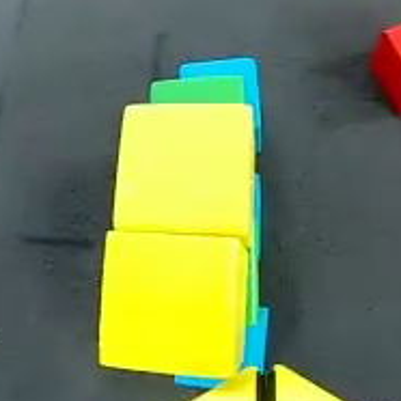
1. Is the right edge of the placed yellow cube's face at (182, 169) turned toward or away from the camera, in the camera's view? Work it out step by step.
Normal (right, down, forward): [-0.11, -0.23, -0.97]
Result: toward
